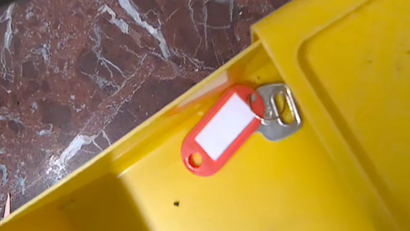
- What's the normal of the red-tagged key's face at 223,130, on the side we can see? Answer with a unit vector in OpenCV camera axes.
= (-0.17, 0.06, -0.98)
